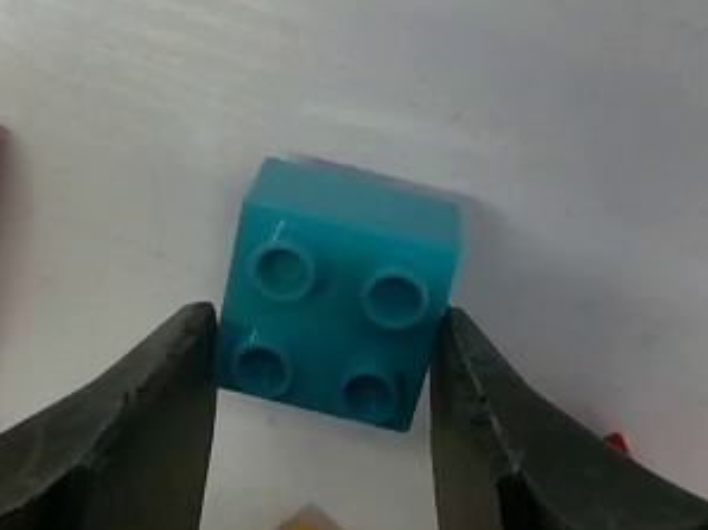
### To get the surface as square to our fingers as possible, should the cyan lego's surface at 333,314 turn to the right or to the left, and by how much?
turn it 3° right

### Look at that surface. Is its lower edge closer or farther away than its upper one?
farther away

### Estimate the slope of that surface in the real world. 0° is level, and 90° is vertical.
3°

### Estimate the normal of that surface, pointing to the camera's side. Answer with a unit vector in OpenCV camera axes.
x=-0.05, y=0.30, z=-0.95

